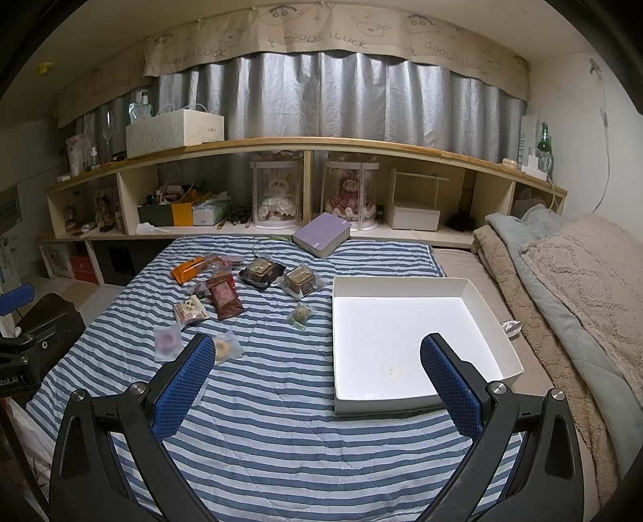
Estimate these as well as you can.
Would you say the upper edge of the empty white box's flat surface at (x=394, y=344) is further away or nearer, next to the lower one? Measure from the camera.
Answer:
further away
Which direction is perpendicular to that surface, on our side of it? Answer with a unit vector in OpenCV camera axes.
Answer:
[0.03, -0.85, -0.53]
